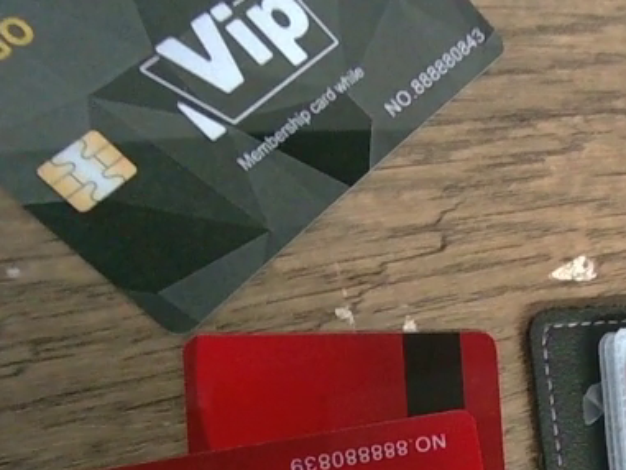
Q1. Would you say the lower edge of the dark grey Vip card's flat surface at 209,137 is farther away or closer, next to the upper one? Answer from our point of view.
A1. Closer

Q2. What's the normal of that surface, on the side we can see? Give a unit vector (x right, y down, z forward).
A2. (0.10, -0.29, -0.95)

